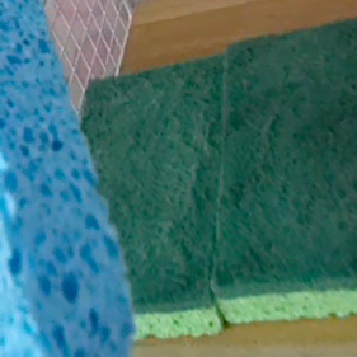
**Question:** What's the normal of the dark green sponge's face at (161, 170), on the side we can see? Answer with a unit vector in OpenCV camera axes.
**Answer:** [-0.34, -0.61, -0.71]

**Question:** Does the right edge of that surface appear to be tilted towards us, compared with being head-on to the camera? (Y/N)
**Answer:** Y

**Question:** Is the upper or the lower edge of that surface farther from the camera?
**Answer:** Upper.

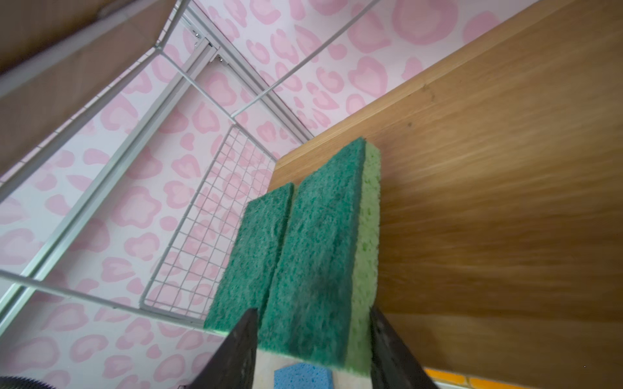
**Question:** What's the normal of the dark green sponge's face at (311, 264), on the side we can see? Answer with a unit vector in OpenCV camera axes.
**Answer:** [-0.77, -0.48, -0.43]

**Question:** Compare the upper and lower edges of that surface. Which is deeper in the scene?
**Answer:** Upper.

